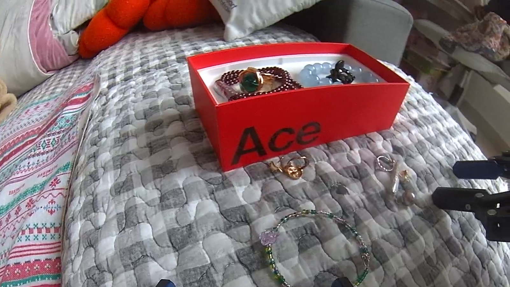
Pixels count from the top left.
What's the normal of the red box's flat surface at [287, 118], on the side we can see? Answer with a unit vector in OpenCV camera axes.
[0.38, 0.62, -0.68]
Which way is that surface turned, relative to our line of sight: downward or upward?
Downward.
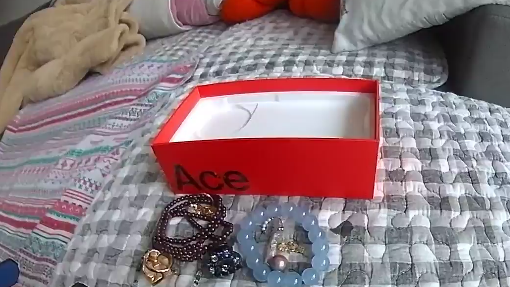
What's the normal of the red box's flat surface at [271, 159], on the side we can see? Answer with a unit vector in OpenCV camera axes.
[-0.28, 0.62, -0.73]
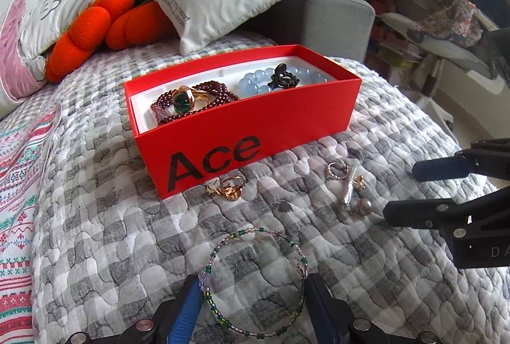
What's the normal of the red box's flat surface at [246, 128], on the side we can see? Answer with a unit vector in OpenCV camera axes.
[0.48, 0.65, -0.59]
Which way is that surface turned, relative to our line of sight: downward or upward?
Downward.
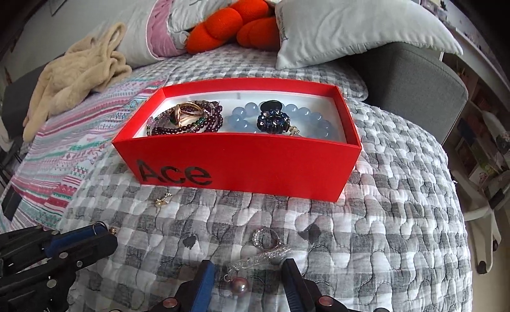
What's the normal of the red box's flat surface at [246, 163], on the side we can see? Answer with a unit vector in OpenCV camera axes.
[-0.16, 0.68, -0.71]
